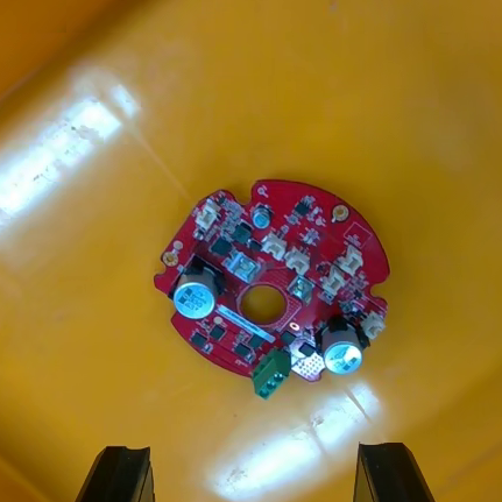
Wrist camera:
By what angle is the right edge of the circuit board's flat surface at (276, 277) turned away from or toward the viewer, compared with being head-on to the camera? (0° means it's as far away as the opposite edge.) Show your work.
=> Normal (right, down, forward): [-0.05, 0.40, -0.91]
Result: 0°
